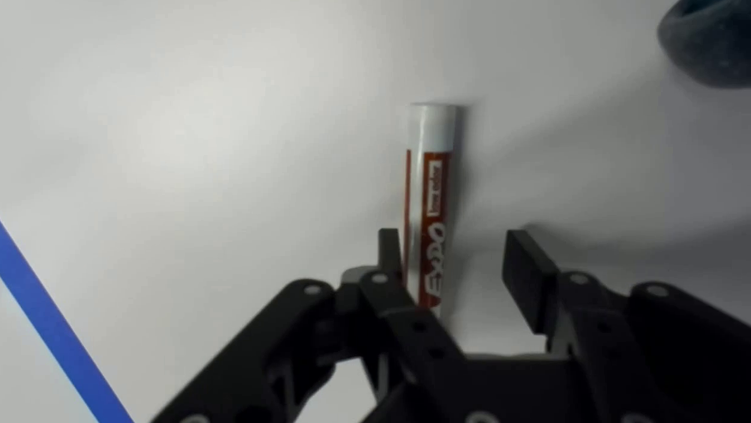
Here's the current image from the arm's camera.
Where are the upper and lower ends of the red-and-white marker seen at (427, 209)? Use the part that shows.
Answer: (433, 103) and (421, 314)
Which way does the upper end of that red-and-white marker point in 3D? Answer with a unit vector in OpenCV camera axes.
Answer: x=0.04, y=-0.98, z=-0.18
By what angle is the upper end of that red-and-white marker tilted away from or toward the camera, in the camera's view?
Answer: Toward by 10 degrees
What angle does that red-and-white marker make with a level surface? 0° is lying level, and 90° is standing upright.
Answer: 5 degrees
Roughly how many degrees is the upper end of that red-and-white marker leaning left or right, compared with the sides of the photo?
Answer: Right by 3 degrees
